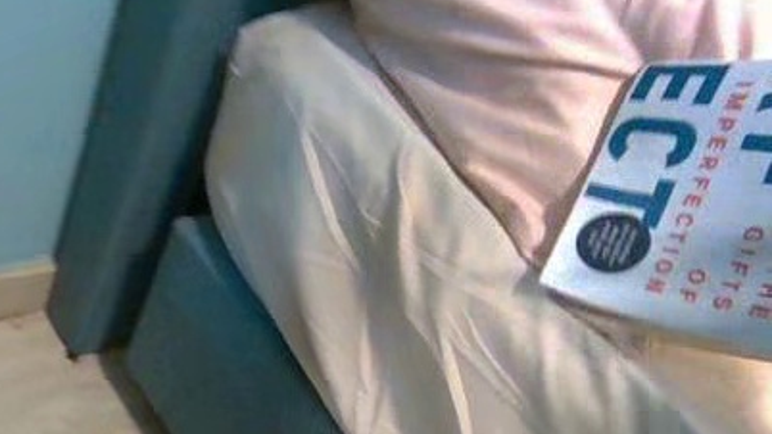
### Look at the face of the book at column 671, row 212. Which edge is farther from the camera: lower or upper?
The upper edge.

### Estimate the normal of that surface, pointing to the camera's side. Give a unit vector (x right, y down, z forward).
x=-0.35, y=-0.39, z=-0.85

